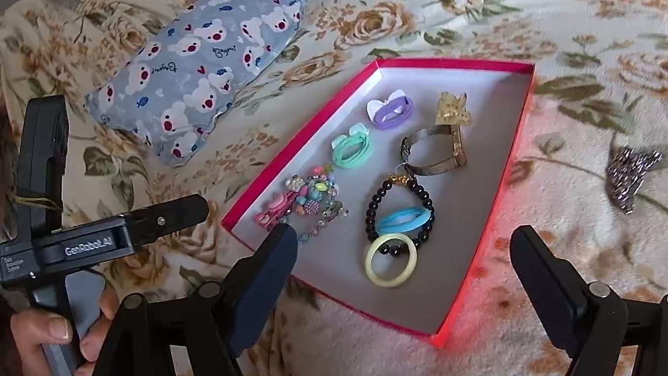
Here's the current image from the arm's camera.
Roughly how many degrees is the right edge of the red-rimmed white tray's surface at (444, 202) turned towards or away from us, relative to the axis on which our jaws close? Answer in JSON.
{"direction": "towards", "degrees": 17}
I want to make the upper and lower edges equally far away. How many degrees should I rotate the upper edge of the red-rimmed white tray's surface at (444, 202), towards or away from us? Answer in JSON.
{"turn": "towards", "degrees": 39}
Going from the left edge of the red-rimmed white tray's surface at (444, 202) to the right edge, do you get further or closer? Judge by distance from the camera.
Closer.
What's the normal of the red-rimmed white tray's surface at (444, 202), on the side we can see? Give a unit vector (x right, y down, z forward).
(-0.42, -0.66, -0.63)
